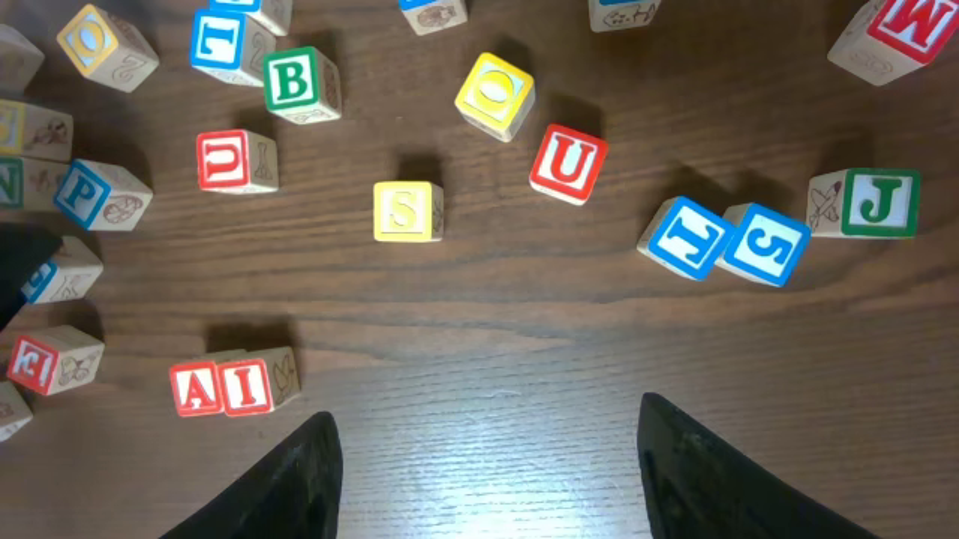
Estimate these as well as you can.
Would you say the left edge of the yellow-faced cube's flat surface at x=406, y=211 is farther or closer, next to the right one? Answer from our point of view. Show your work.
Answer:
Normal (right, down, forward): (-0.14, 0.08, -0.99)
Result: farther
